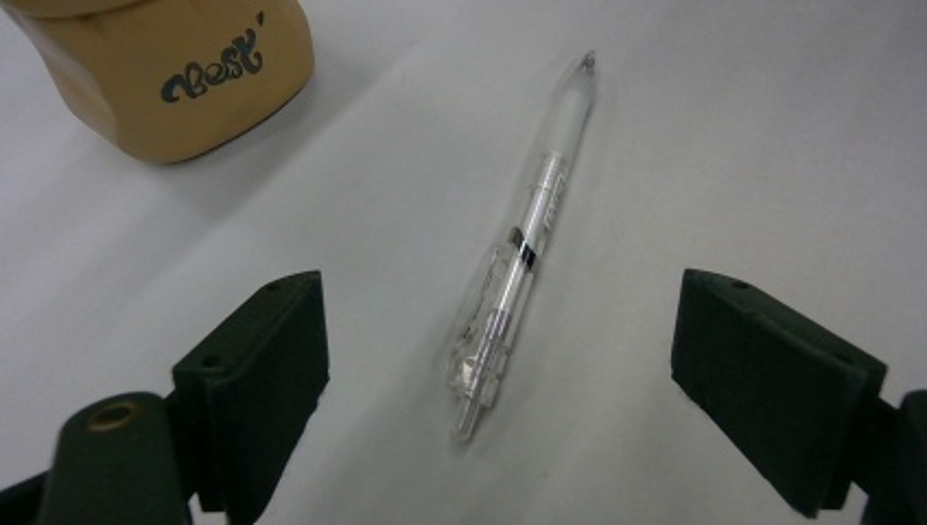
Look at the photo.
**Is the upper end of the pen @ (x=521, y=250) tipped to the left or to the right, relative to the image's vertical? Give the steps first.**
Ends: upper (x=595, y=54); lower (x=450, y=436)
Result: right

